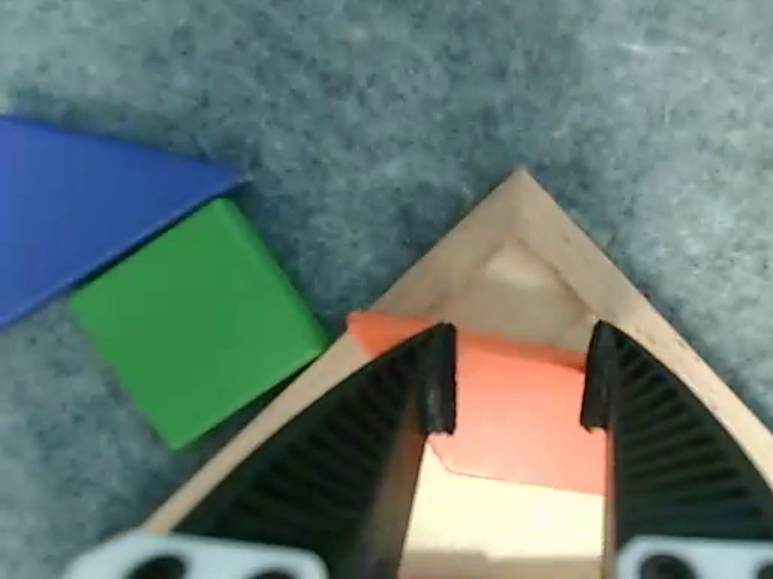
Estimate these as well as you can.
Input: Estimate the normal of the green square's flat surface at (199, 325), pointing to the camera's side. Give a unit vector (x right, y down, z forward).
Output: (-0.12, 0.16, -0.98)
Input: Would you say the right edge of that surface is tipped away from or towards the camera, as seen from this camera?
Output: towards the camera
